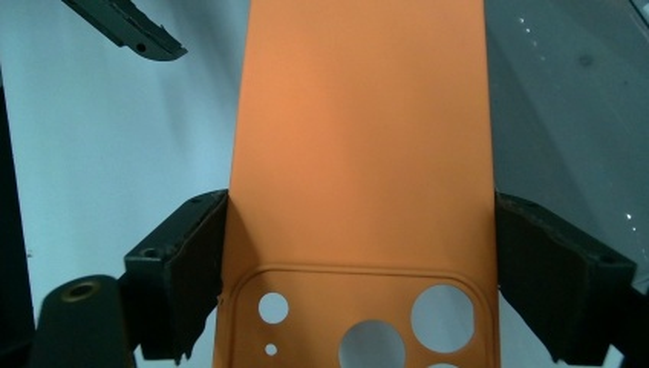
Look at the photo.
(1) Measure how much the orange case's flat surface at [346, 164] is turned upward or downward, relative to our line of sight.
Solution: Up by 13°
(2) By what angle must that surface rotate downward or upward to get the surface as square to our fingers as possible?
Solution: Turn it down by 27°
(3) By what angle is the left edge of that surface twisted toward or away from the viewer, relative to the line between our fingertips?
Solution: Away by 1°
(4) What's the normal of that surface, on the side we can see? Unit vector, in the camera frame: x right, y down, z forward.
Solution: x=-0.01, y=-0.16, z=-0.99
